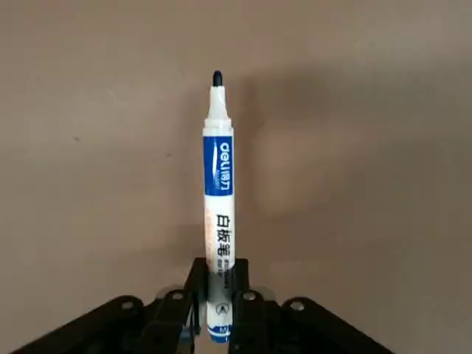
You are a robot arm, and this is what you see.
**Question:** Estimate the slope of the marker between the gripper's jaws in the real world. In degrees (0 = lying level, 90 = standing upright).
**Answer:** 7°

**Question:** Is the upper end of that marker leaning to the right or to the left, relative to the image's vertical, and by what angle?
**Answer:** 0°

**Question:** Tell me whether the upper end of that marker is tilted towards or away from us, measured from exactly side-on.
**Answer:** Towards

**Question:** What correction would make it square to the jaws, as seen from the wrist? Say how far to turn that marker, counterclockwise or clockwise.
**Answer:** 0°

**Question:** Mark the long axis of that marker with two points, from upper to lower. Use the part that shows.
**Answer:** <218, 71> and <220, 342>

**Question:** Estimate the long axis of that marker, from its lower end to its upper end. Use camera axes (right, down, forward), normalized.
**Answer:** x=0.00, y=-0.99, z=-0.11

